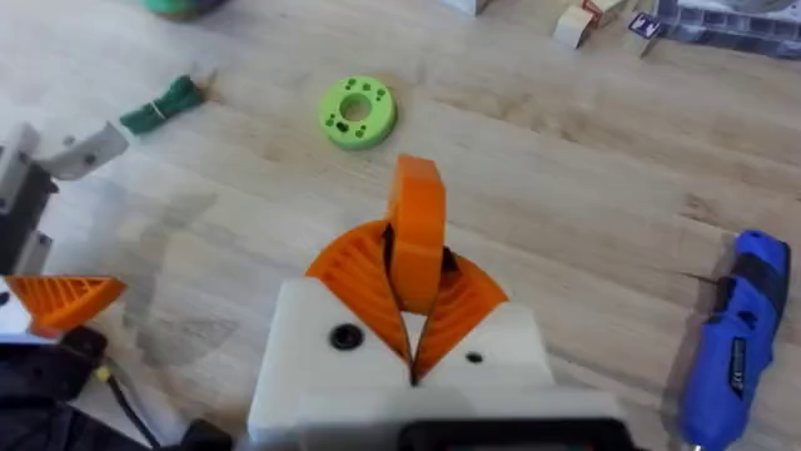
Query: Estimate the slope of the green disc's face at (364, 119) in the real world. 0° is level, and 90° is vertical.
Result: 0°
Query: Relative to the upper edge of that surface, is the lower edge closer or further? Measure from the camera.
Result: closer
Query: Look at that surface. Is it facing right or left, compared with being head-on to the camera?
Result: left
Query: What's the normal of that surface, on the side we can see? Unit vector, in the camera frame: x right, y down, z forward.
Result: (-0.11, -0.31, -0.95)
